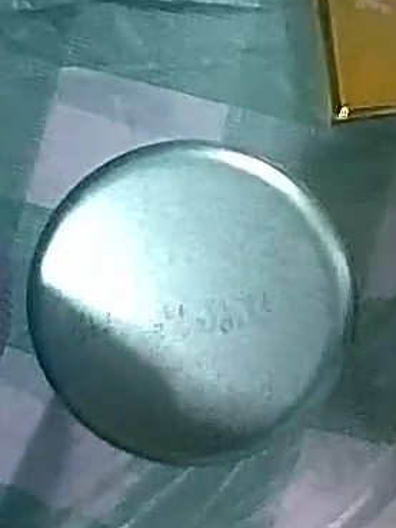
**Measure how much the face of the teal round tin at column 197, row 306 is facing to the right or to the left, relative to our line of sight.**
7° left

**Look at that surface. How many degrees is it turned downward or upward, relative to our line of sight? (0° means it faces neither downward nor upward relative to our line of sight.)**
4° down

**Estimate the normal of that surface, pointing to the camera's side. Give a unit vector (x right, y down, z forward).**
x=-0.12, y=0.01, z=-0.99

